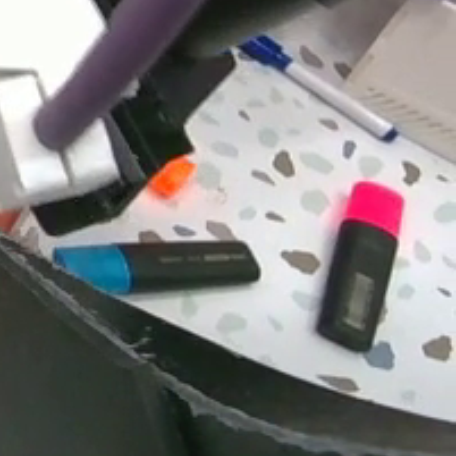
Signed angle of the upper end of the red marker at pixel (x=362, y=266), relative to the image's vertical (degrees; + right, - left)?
13
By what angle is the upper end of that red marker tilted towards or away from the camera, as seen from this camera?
40° away
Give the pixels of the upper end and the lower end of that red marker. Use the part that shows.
(x=381, y=184) and (x=343, y=347)
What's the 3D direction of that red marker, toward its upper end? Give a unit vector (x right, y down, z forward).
(0.25, -0.73, 0.64)
